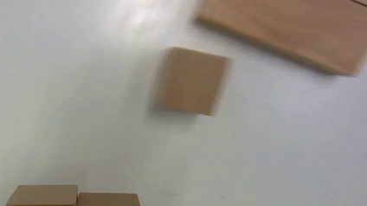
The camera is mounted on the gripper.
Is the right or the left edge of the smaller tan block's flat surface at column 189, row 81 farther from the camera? the right edge
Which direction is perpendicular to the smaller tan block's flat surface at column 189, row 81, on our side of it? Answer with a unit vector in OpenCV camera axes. x=0.13, y=0.10, z=-0.99
